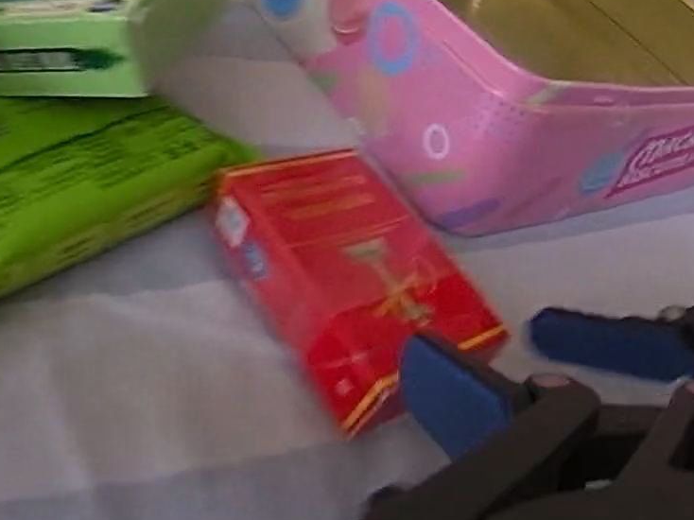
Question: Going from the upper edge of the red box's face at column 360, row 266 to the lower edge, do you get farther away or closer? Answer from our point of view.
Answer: closer

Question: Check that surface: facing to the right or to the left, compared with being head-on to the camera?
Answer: to the right

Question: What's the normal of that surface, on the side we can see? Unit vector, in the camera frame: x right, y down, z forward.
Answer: [0.36, -0.67, -0.66]

